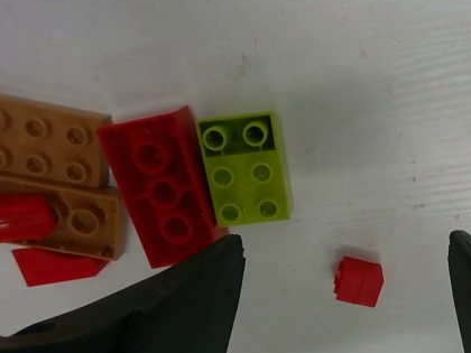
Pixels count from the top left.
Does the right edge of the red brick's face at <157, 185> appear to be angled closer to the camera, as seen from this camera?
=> yes
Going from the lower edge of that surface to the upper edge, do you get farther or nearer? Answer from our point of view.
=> nearer
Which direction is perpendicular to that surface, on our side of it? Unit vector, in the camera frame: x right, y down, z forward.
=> (-0.16, 0.31, -0.94)
